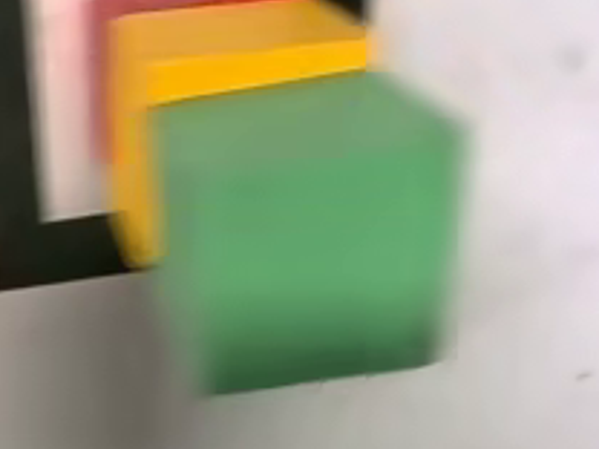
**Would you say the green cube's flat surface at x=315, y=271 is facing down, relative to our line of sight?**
Yes

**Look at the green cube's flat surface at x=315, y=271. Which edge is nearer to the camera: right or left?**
Left

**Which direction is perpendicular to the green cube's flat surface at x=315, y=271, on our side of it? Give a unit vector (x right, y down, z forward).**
[0.30, 0.27, -0.92]

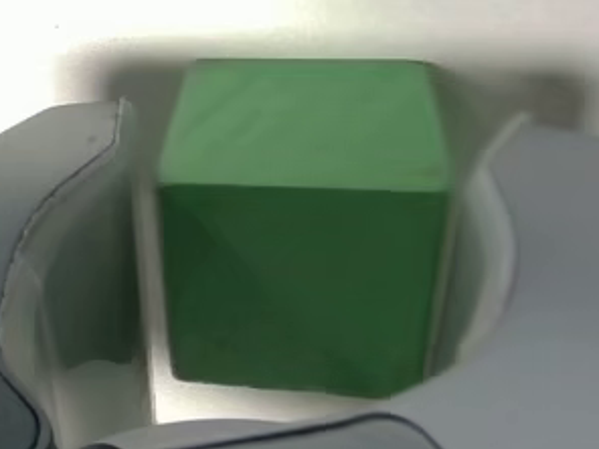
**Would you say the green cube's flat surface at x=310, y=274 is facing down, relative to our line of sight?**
Yes

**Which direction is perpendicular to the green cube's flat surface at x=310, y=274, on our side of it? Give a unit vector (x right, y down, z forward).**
[-0.05, 0.51, -0.86]

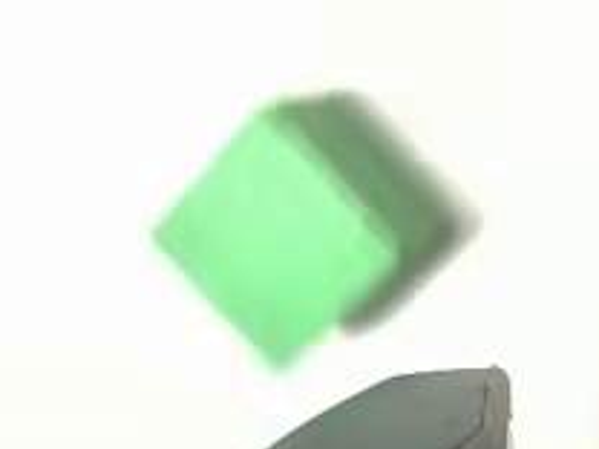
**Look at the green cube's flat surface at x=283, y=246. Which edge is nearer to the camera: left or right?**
Right

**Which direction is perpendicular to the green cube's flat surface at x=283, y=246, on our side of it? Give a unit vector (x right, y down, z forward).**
[-0.32, 0.15, -0.94]

